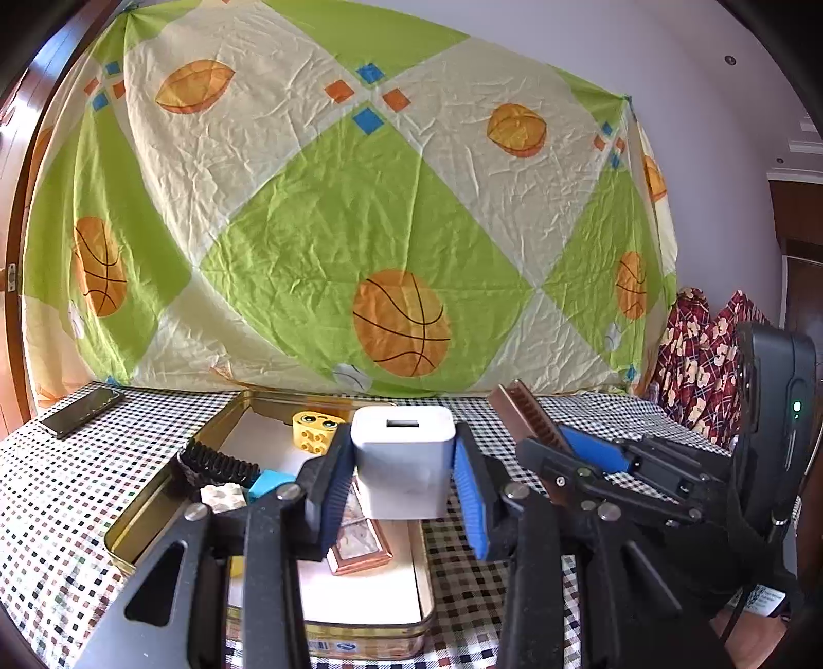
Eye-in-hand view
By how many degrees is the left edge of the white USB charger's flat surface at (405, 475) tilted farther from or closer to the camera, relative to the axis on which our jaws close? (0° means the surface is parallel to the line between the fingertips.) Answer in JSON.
{"direction": "farther", "degrees": 1}
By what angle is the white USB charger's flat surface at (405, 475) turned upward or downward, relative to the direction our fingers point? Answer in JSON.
{"direction": "down", "degrees": 5}
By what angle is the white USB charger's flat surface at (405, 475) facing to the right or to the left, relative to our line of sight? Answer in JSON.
{"direction": "right", "degrees": 1}
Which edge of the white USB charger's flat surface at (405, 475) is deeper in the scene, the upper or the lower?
lower
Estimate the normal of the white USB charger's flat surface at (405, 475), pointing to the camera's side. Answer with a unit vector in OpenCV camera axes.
(0.03, 0.30, -0.95)
